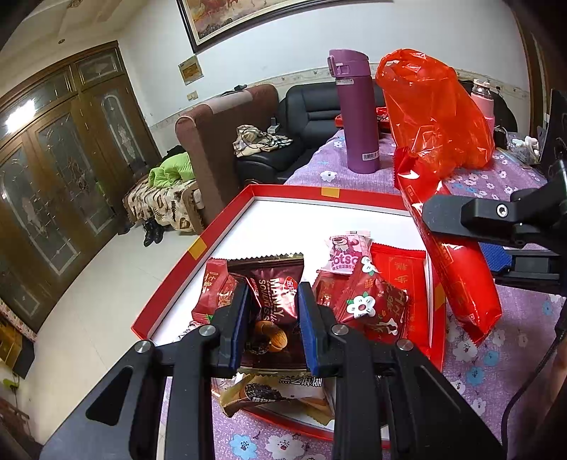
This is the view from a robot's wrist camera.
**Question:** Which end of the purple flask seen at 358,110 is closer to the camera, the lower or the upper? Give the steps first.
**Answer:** Ends: upper 345,48; lower 365,174
Axis, lower to upper (right, down, forward): (-0.24, -0.76, -0.61)
Result: upper

